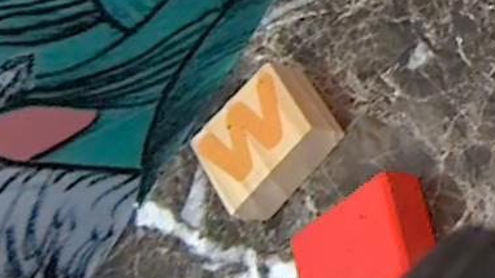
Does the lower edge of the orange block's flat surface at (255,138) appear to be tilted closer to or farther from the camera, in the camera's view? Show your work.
Normal (right, down, forward): [-0.67, -0.21, -0.71]
Result: closer
